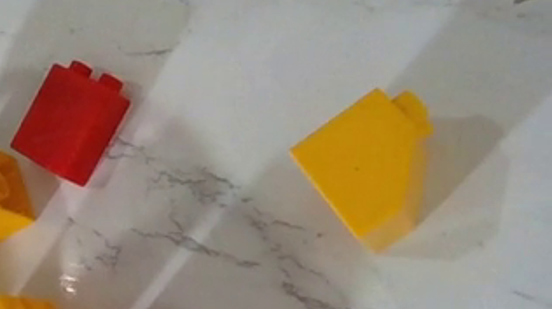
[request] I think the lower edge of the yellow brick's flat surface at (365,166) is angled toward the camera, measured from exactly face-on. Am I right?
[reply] Yes
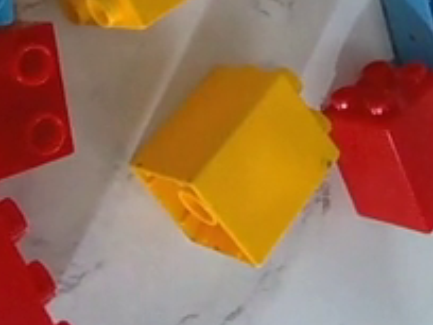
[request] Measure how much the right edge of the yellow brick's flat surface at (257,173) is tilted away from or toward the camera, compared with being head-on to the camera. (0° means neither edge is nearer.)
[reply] 37 degrees away
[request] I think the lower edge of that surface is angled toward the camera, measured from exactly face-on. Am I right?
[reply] No
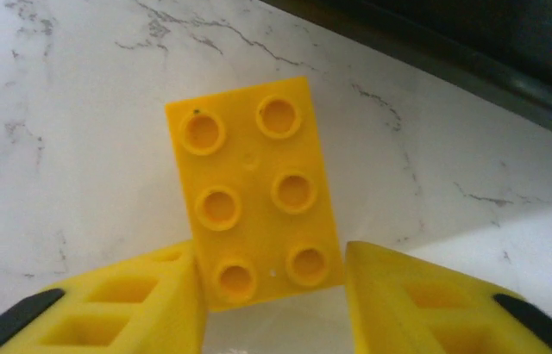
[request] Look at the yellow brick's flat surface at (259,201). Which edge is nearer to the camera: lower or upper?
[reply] Upper
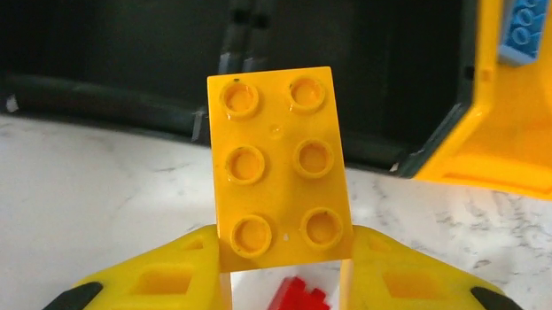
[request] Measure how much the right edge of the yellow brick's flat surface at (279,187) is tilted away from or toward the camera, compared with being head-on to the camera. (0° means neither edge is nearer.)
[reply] 1 degree away
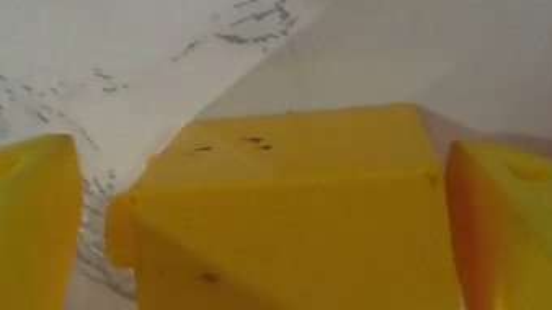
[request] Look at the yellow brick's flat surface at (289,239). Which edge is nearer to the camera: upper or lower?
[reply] Upper
